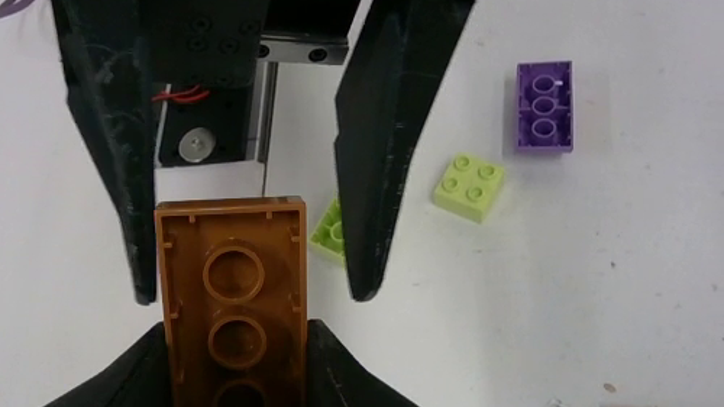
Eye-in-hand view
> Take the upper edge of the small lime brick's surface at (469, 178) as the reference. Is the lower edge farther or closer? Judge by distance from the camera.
Closer
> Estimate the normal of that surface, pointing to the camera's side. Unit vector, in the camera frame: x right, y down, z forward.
(-0.13, -0.46, -0.88)
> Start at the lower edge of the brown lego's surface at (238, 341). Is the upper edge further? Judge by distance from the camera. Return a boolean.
False
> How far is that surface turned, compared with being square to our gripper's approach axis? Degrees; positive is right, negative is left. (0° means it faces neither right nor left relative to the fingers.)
2
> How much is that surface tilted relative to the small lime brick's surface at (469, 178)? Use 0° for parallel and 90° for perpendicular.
40 degrees
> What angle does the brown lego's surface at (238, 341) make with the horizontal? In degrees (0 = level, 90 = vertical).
41 degrees
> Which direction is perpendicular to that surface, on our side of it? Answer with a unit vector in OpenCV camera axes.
(0.19, 0.15, -0.97)
